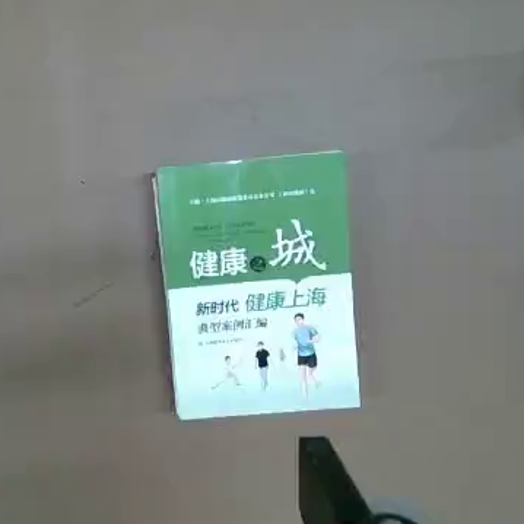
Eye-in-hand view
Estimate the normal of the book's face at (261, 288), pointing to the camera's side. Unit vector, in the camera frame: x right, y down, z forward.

x=0.16, y=0.13, z=-0.98

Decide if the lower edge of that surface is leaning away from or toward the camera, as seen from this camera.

away from the camera

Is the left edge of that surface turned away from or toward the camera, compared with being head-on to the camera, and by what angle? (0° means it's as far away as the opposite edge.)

toward the camera by 9 degrees

